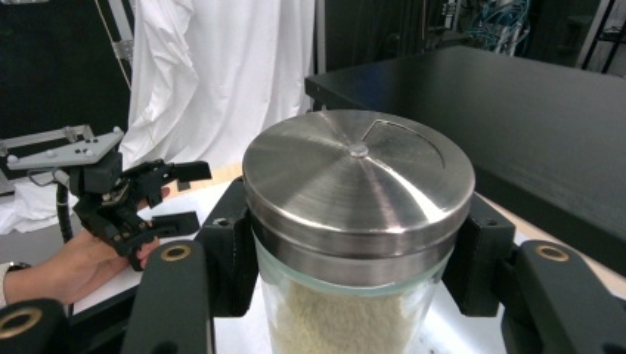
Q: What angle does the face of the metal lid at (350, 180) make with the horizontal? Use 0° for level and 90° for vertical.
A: 3 degrees
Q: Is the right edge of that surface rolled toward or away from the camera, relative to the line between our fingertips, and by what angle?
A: 0 degrees
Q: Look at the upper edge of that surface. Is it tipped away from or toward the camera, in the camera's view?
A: Away
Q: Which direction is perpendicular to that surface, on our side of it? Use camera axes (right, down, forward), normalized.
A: (0.01, -0.81, -0.58)
